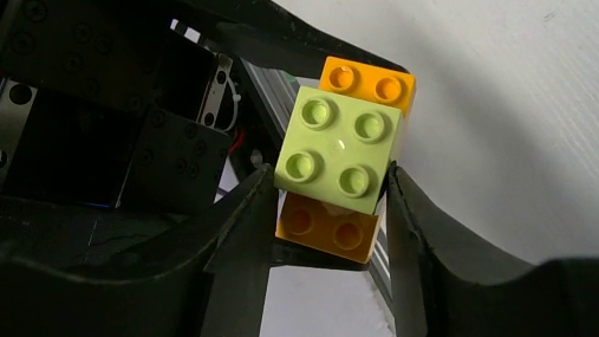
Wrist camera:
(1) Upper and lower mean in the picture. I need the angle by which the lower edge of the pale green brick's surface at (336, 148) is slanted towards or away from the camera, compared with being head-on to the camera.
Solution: 6° towards.
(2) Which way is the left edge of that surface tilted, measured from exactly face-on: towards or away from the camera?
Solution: Away.
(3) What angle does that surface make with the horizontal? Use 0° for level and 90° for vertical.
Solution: 41°.
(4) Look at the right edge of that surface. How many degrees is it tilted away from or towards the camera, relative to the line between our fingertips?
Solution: 7° towards.
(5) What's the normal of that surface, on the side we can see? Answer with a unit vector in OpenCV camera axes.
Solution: [-0.23, -0.06, -0.97]
